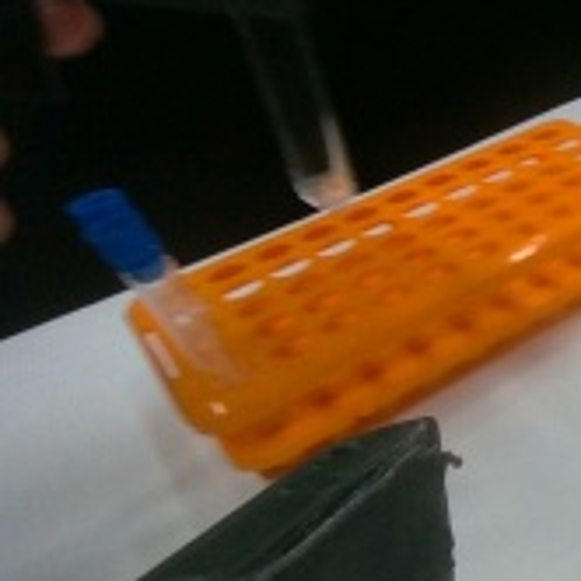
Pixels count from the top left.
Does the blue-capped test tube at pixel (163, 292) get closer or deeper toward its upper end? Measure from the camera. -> Closer.
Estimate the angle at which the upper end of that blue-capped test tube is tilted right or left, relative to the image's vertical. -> 35° left.
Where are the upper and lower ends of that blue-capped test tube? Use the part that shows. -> (91, 192) and (226, 382)
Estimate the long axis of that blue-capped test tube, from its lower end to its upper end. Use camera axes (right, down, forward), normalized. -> [-0.37, -0.80, -0.48]
